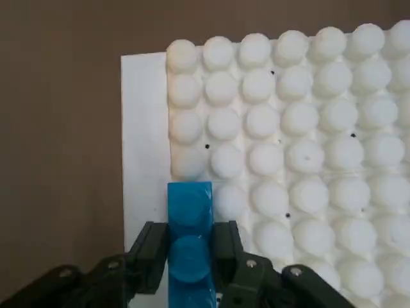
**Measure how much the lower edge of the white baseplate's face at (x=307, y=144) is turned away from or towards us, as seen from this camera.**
10 deg towards

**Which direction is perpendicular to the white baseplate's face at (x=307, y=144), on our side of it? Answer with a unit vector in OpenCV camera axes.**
x=-0.06, y=-0.13, z=-0.99

